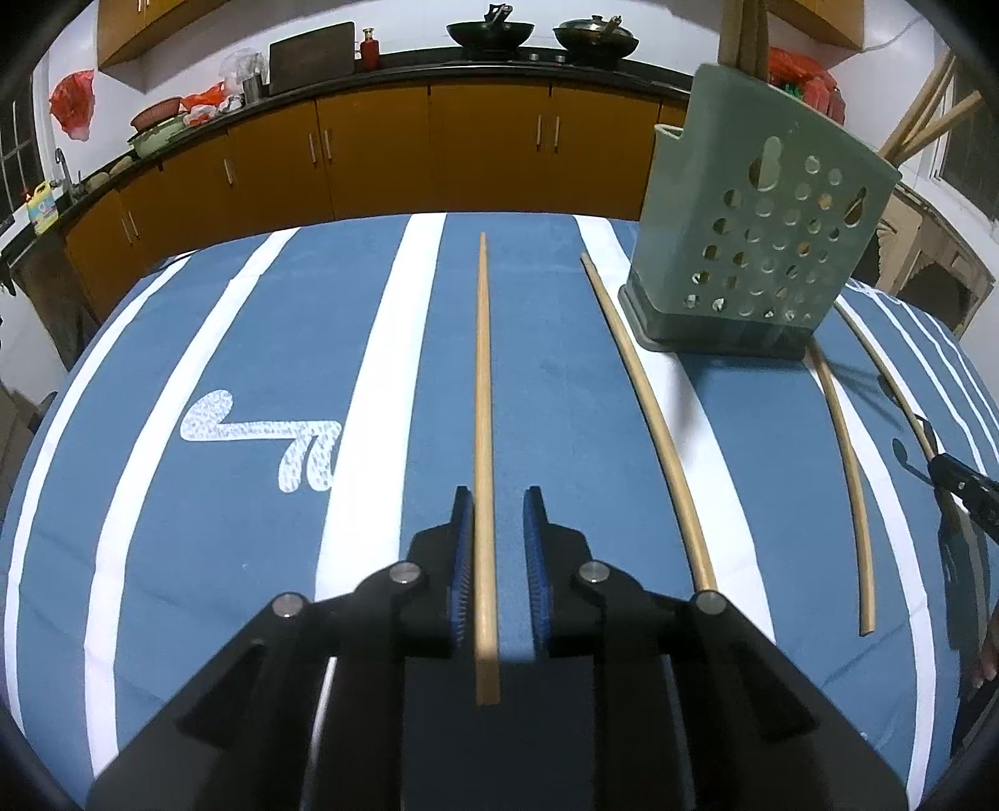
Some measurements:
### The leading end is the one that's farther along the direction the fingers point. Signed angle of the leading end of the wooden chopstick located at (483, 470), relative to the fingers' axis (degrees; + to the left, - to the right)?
2

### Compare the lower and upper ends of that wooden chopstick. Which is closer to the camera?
The lower end

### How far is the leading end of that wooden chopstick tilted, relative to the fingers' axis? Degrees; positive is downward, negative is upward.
-34

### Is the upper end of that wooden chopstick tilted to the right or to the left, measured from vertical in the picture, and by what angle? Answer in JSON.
{"direction": "left", "degrees": 1}

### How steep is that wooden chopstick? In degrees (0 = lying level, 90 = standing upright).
2 deg

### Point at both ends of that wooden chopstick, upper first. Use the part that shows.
(483, 233) and (487, 705)

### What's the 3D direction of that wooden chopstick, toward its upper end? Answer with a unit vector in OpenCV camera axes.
x=-0.03, y=-0.76, z=0.65

